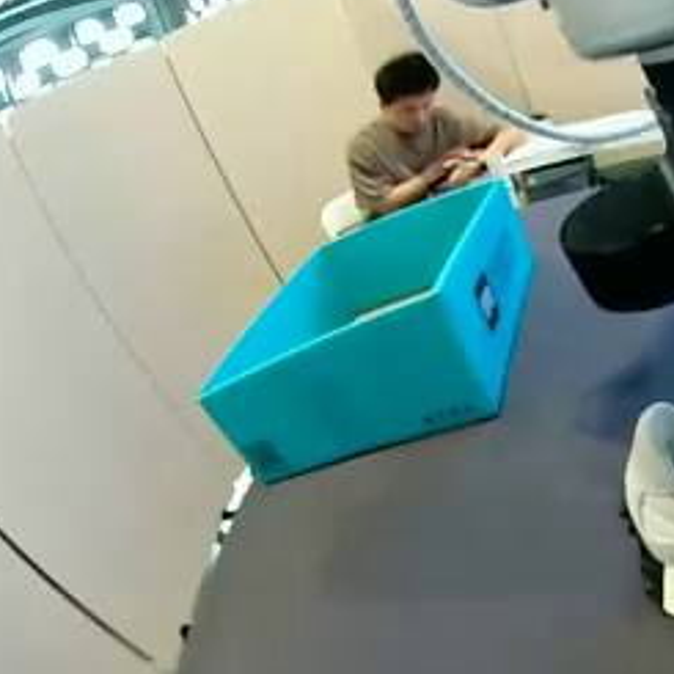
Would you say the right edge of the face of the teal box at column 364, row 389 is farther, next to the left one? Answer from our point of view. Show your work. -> Normal (right, down, forward): [-0.30, 0.54, -0.79]
Result: No.
